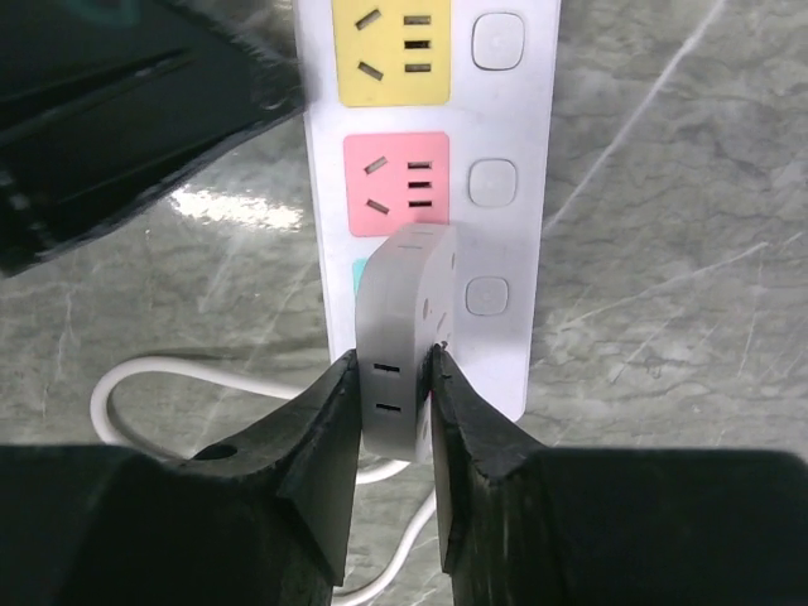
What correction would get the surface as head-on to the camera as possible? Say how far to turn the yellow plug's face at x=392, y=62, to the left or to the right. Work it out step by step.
Normal (right, down, forward): (0.02, 0.44, -0.90)
Result: 0 degrees
